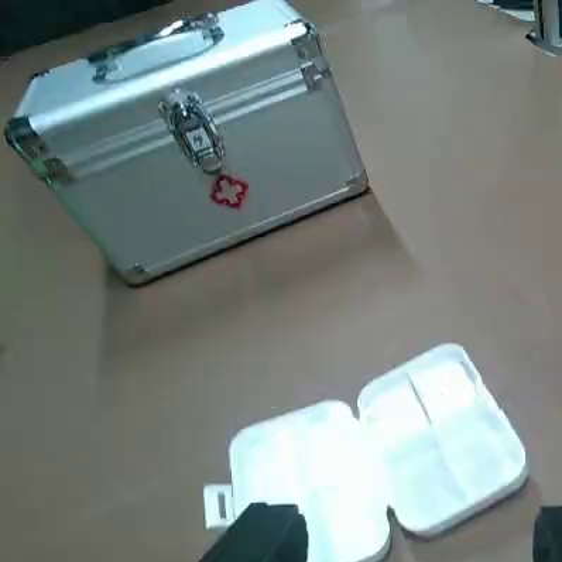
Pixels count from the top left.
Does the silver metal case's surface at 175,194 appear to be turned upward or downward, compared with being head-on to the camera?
downward
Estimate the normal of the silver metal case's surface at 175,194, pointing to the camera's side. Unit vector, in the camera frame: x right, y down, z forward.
[0.16, 0.52, -0.84]
